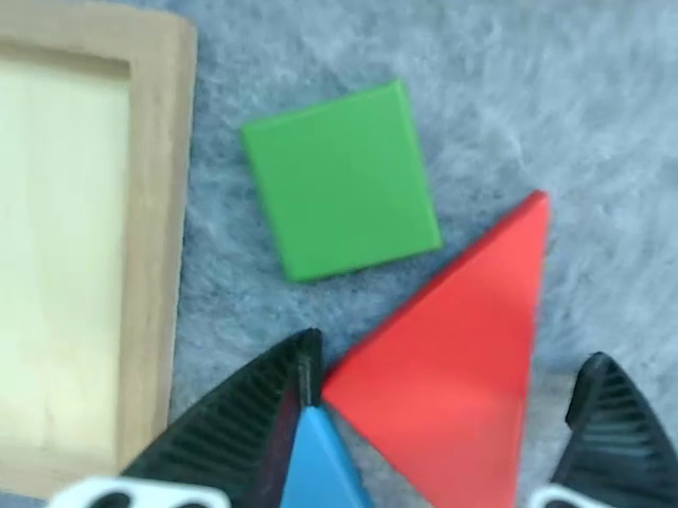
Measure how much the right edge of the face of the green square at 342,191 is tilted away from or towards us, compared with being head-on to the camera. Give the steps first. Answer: Normal (right, down, forward): x=-0.08, y=0.26, z=-0.96
Result: 4 degrees towards.
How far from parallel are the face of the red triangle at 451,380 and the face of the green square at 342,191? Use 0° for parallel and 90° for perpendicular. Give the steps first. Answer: Normal (right, down, forward): x=-0.09, y=0.27, z=-0.96
Other normal: x=-0.08, y=0.26, z=-0.96
Result: 1 degree.
